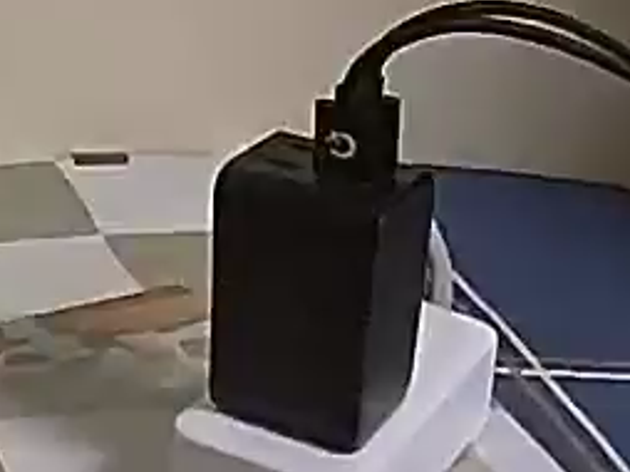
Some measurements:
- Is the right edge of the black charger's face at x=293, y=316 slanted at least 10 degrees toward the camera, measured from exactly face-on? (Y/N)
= Y
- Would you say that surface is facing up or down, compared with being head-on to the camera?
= down
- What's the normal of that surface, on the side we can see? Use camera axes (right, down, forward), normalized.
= (-0.33, 0.34, -0.88)
